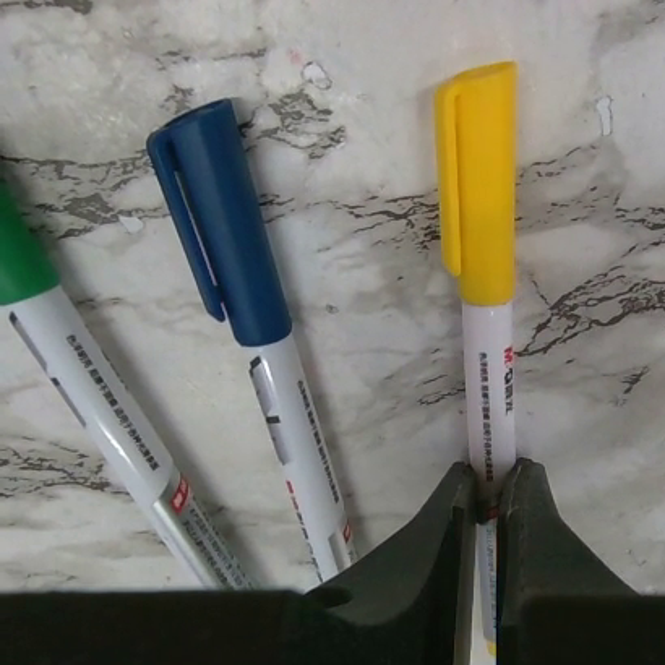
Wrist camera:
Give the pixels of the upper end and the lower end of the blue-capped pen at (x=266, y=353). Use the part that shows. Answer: (x=181, y=105) and (x=342, y=571)
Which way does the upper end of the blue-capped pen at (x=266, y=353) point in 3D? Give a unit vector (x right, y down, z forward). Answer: (-0.24, -0.91, -0.34)
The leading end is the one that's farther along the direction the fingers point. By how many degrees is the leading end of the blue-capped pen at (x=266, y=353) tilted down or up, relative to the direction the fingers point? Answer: up by 69°
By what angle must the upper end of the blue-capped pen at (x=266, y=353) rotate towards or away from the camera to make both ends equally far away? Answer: turn it away from the camera by 23°
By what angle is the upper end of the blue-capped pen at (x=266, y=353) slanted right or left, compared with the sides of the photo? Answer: left by 19°
